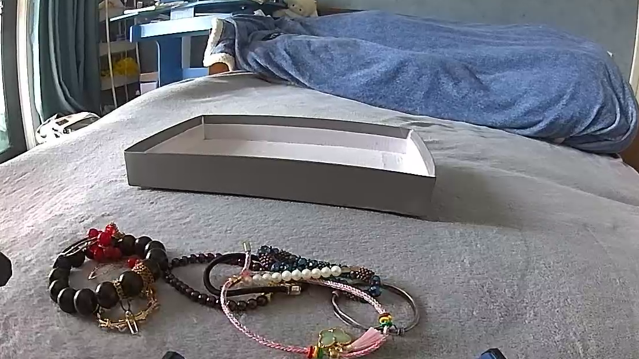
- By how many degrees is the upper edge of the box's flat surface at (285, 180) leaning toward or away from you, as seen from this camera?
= toward by 23°
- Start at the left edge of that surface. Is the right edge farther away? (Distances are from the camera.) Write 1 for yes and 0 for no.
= 0
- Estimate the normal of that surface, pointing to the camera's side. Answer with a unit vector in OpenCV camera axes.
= [-0.14, 0.38, -0.91]
